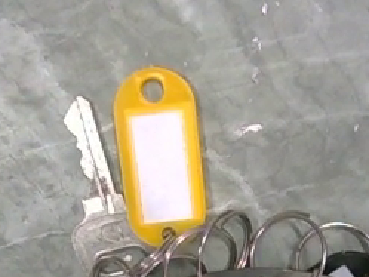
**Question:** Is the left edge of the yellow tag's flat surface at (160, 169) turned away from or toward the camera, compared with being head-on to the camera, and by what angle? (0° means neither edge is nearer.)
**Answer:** away by 3 deg

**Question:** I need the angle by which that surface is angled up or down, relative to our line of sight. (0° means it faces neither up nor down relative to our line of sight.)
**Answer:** down by 7 deg

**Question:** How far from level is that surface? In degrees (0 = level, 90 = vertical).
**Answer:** 2 deg

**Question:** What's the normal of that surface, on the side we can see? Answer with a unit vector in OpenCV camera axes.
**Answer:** (-0.01, 0.07, -1.00)

